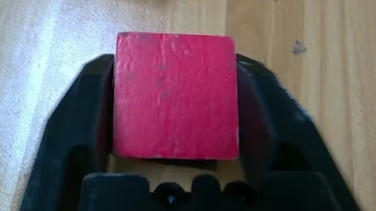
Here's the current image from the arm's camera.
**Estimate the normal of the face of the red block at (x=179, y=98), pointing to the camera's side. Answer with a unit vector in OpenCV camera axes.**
[0.16, -0.11, -0.98]

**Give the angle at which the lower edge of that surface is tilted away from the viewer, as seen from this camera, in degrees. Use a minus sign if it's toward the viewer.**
-8

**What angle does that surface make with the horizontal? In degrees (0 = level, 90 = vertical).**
3 deg

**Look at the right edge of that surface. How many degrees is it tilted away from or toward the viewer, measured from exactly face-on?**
8 deg away from the viewer

